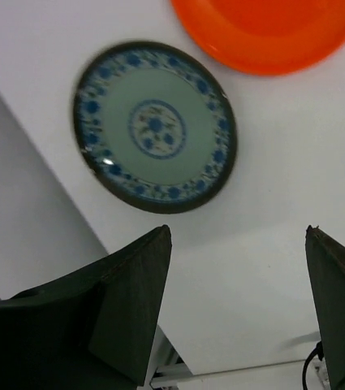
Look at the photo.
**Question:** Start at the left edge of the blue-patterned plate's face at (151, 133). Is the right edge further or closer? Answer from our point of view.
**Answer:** Closer.

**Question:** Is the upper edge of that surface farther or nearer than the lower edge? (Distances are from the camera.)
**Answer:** Nearer.

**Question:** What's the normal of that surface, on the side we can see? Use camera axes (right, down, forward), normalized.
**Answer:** (-0.36, 0.41, -0.84)

